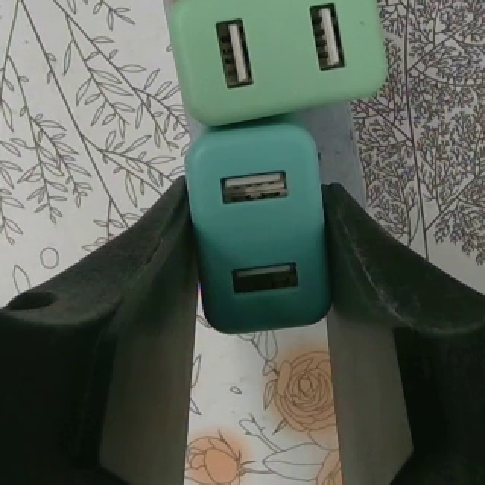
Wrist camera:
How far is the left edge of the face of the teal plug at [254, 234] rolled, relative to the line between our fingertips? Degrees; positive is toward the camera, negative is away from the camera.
3

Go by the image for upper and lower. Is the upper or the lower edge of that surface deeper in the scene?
the lower edge

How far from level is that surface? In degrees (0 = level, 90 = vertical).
4 deg

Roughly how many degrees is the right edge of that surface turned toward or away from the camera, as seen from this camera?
2 deg away from the camera

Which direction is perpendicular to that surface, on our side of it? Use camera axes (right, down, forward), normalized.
(0.01, 0.31, -0.95)

